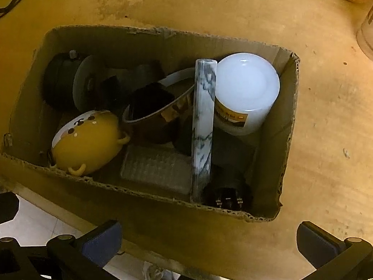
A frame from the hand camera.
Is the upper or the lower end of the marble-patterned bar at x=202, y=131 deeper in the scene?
Lower
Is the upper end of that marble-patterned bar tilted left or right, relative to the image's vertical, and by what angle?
Right by 3°
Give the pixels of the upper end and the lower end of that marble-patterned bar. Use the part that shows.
x=206, y=59 and x=199, y=203
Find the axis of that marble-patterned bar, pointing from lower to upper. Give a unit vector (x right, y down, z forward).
x=0.02, y=-0.95, z=-0.32
